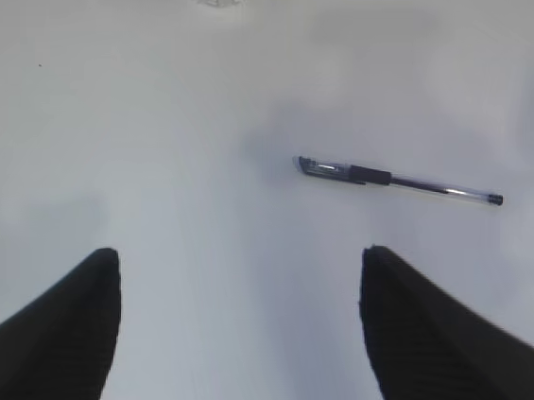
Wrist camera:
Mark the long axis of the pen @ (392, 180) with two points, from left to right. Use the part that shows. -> (297, 164) and (503, 199)
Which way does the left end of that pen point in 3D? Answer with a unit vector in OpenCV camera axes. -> [-0.98, -0.16, -0.13]
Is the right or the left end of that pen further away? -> The right end
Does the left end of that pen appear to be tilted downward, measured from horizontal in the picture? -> No
